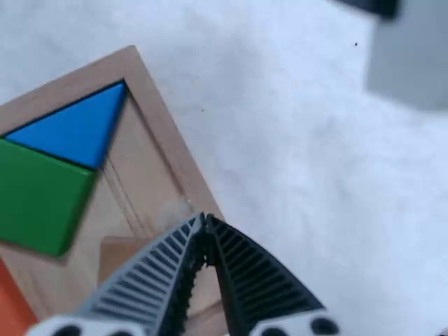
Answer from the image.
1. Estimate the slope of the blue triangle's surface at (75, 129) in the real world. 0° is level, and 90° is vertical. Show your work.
Normal (right, down, forward): (0.10, -0.06, -0.99)
Up: (0.10, -0.02, -1.00)
Result: 2 degrees.
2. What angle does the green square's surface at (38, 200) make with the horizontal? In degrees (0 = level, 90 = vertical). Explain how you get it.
Normal (right, down, forward): (0.12, 0.04, -0.99)
Up: (0.10, -0.02, -1.00)
Result: 4 degrees.
